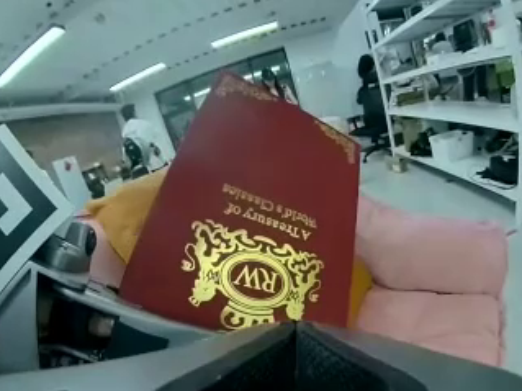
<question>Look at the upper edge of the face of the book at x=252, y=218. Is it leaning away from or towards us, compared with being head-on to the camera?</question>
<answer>away from us</answer>
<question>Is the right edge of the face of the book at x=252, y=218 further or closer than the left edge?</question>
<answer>further</answer>
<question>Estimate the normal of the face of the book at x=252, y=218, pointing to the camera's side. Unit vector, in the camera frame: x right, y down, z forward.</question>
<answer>x=0.35, y=-0.30, z=-0.89</answer>
